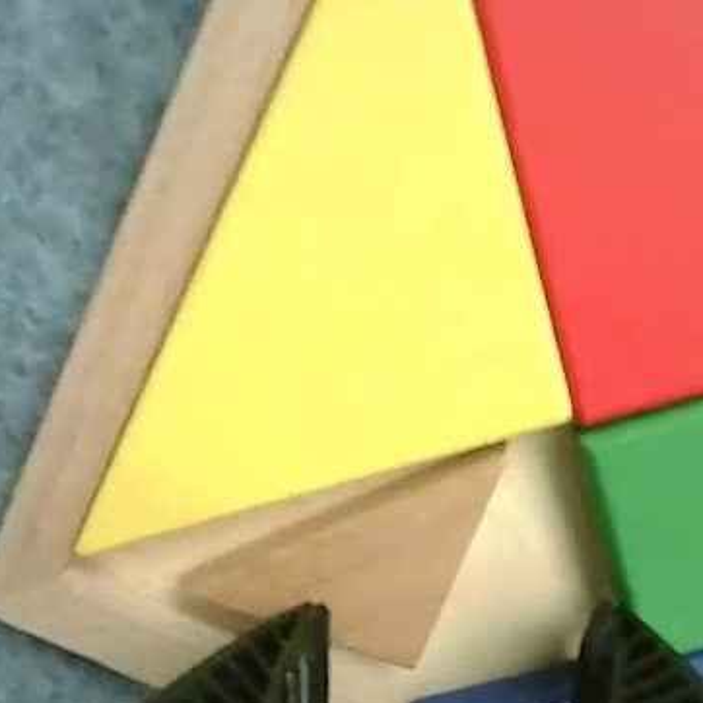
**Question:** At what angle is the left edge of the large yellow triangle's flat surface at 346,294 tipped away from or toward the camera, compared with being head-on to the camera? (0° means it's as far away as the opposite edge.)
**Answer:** 3 degrees away

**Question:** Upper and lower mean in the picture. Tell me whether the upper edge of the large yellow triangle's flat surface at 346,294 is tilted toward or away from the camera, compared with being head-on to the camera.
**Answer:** Toward

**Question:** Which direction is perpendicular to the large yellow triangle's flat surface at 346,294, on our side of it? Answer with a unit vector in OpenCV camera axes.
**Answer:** [-0.05, 0.25, -0.97]

